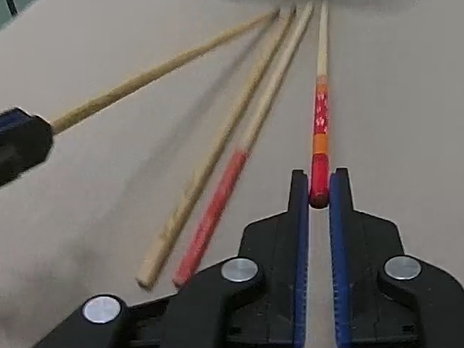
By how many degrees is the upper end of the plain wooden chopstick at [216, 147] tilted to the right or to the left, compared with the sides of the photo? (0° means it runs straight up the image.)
29° right.
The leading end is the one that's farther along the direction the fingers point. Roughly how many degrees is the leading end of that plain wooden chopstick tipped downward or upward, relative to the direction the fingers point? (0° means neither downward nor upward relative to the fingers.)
21° up.
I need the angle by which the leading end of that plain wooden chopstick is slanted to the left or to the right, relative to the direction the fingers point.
14° right.
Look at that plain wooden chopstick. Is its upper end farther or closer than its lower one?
Farther.
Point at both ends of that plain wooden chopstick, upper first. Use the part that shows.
[294, 8] and [142, 287]
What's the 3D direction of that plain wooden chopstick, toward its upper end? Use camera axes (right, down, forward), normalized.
x=0.36, y=-0.73, z=0.58
